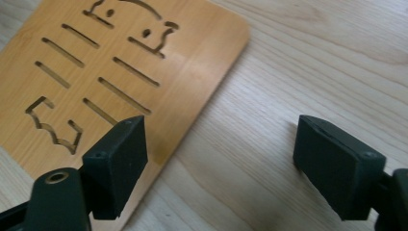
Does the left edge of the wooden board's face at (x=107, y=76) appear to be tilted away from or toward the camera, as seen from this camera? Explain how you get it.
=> Normal (right, down, forward): (-0.17, -0.21, -0.96)
Result: away
